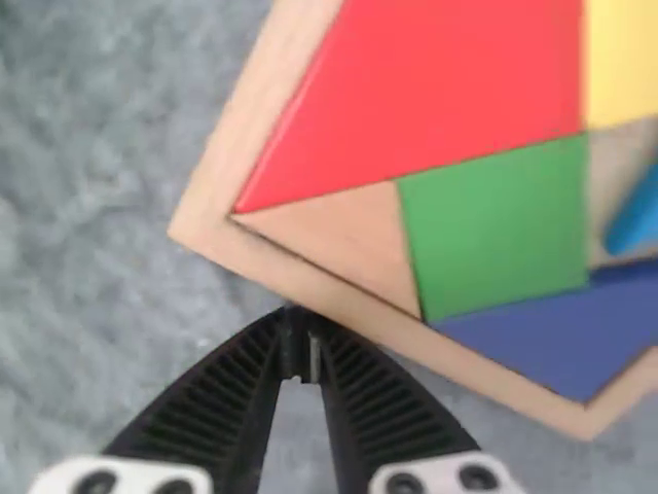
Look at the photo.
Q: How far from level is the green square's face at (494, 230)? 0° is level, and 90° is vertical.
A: 2°
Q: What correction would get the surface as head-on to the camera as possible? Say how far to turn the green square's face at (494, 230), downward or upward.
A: turn it upward by 21°
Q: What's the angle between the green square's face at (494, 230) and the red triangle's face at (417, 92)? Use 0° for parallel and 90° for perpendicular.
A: 2°
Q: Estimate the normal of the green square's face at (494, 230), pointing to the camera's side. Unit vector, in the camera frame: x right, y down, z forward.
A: (-0.04, 0.37, -0.93)
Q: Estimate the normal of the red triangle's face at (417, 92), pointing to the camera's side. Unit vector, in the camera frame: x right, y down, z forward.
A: (-0.01, 0.38, -0.93)
